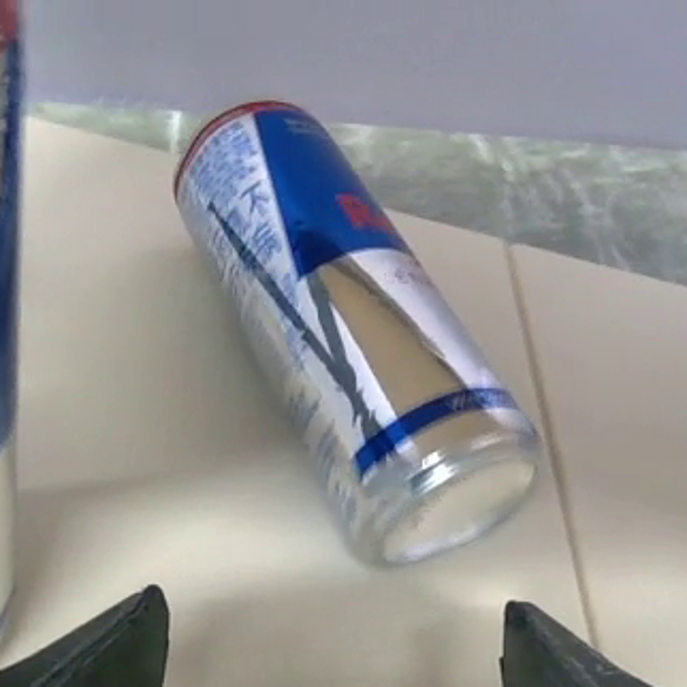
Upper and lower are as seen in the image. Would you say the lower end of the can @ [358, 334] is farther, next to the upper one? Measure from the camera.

No.

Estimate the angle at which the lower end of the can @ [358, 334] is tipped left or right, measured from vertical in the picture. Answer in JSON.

{"direction": "right", "degrees": 31}

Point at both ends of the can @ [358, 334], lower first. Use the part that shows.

[480, 536] and [222, 112]

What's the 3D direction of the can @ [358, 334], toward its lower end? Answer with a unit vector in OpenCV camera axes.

[0.43, 0.72, -0.54]

